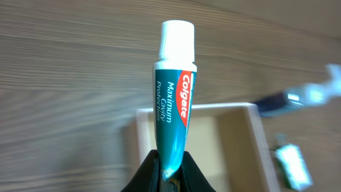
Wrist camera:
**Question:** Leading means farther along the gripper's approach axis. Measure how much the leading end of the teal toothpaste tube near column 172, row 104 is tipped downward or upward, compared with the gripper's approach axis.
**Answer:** up by 66 degrees

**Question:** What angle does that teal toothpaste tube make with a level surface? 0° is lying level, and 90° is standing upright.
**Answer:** 20 degrees

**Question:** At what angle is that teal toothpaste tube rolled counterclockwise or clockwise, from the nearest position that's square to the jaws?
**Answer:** CW by 3 degrees

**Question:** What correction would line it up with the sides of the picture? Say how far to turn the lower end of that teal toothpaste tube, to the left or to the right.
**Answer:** turn it right by 3 degrees

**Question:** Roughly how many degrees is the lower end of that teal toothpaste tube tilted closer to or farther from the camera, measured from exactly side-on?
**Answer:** farther by 5 degrees

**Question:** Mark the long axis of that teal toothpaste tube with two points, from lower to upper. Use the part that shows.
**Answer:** column 167, row 191 and column 177, row 20

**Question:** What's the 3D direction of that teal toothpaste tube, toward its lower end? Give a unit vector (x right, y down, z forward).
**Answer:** [-0.06, 1.00, 0.03]

